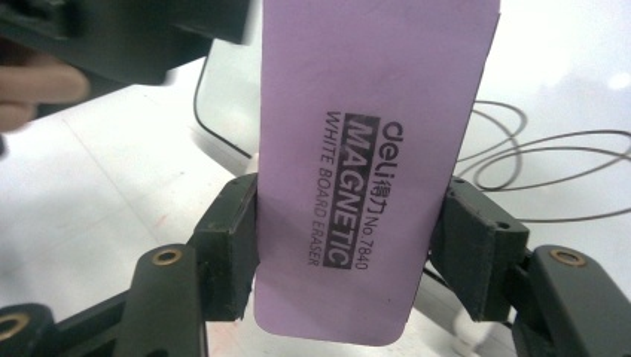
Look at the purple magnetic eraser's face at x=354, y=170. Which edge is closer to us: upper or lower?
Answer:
Upper.
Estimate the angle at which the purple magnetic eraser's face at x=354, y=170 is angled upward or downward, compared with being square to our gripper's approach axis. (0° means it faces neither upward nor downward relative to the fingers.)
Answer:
Down by 1 degree.
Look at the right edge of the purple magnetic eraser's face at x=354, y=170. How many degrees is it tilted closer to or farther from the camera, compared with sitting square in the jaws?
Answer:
Farther by 2 degrees.
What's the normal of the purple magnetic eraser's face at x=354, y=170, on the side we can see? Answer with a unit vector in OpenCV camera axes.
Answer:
x=0.04, y=0.33, z=-0.94
